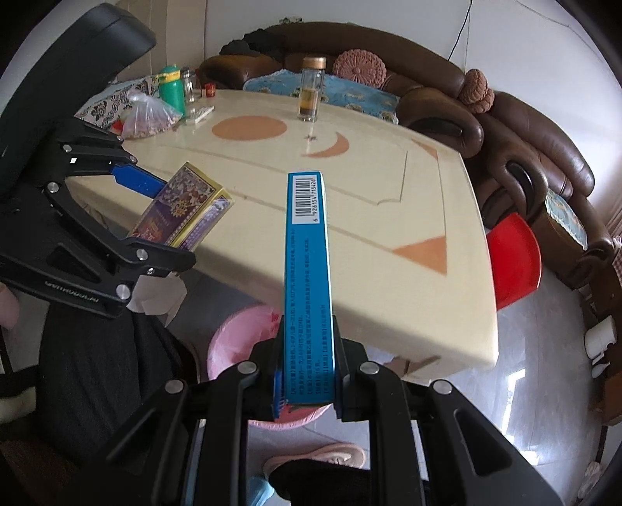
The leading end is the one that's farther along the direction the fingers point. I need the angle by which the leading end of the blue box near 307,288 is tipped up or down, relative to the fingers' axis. 49 degrees up
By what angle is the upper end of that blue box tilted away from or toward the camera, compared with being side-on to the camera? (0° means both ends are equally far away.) 26 degrees away from the camera
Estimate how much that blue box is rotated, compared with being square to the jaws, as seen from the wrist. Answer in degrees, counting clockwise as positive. -2
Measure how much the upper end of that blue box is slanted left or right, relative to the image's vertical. 2 degrees left
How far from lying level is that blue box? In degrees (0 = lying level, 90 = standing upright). 10 degrees
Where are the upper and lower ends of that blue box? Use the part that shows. 304,172 and 310,404
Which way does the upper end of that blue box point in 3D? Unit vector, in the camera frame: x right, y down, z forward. [-0.03, -0.88, 0.48]
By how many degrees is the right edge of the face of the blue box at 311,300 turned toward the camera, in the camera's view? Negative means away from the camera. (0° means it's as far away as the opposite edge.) 2
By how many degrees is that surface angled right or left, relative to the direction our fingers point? 4 degrees left
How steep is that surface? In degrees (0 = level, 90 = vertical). 14 degrees
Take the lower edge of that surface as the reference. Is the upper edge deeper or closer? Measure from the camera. deeper
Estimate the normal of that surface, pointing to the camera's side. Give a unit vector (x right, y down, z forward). [-0.04, -0.47, -0.88]
